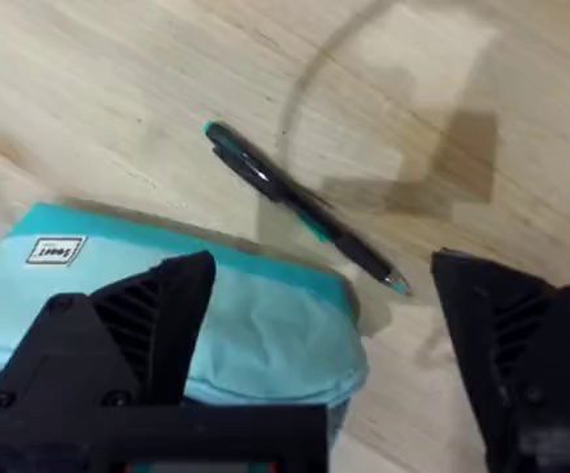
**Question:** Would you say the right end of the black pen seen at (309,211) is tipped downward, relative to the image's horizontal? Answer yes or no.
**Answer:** Yes.

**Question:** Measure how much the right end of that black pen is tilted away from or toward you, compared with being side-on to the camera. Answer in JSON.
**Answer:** {"direction": "toward", "degrees": 2}

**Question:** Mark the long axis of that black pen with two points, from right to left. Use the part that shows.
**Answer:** (412,293) and (203,127)

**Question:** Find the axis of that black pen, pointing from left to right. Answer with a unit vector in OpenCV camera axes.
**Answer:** [0.78, 0.62, -0.03]

